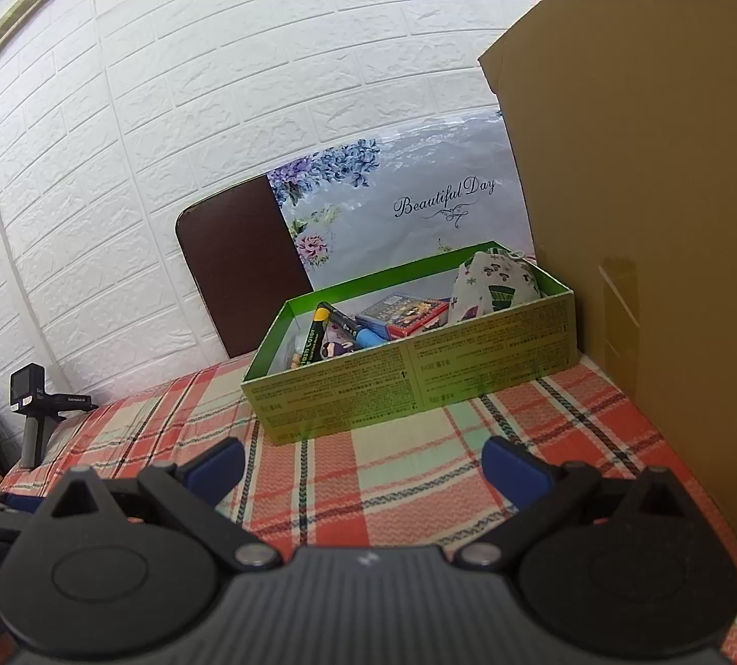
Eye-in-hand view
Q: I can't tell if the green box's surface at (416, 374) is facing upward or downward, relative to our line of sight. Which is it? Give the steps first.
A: Normal (right, down, forward): (0.01, 0.41, -0.91)
Result: Down
